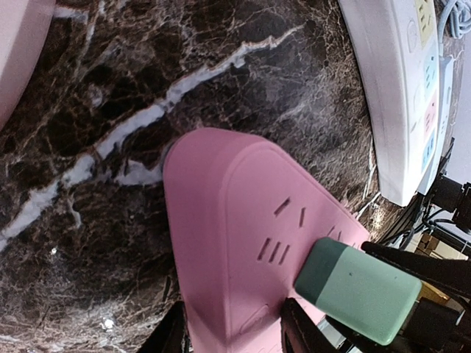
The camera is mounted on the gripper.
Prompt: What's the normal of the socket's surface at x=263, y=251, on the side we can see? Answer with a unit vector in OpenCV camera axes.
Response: x=0.62, y=0.21, z=-0.75

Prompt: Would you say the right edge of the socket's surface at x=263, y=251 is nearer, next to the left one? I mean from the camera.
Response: No.

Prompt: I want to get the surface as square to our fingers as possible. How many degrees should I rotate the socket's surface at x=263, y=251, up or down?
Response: Turn it 7 degrees down.

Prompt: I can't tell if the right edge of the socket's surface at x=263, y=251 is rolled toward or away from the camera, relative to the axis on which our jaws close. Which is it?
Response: Away.

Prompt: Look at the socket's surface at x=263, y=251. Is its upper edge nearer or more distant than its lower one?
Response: Nearer.

